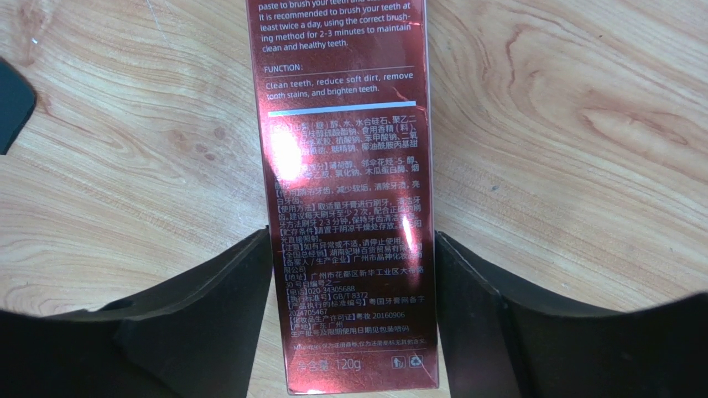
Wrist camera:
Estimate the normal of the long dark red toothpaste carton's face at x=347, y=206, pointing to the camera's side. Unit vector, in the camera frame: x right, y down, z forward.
x=-0.02, y=0.15, z=-0.99
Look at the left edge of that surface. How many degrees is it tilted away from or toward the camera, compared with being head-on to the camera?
2° away.
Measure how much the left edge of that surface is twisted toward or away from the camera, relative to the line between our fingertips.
1° away.
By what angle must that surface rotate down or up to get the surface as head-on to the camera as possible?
Turn it 10° up.
